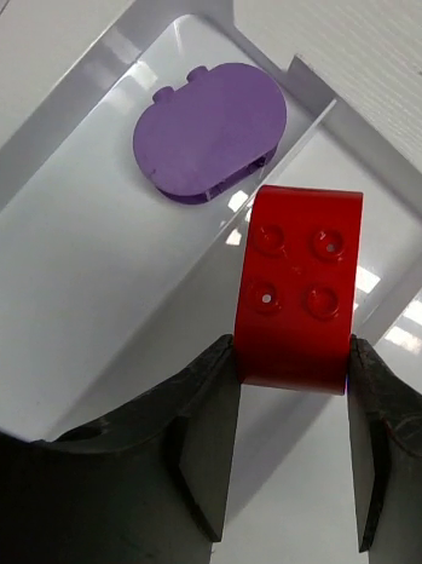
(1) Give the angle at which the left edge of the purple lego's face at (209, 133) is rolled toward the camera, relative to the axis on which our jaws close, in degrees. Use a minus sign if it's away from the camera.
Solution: 11
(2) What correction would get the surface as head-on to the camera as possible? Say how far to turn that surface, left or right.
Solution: turn it right by 1 deg
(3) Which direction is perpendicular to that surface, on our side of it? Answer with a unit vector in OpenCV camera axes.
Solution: x=-0.03, y=0.04, z=-1.00
